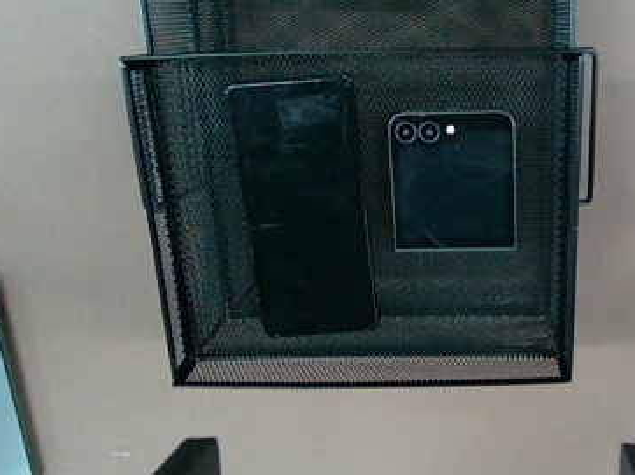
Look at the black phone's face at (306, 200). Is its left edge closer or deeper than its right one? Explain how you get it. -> Normal (right, down, forward): x=-0.20, y=0.35, z=-0.92
Result: Deeper
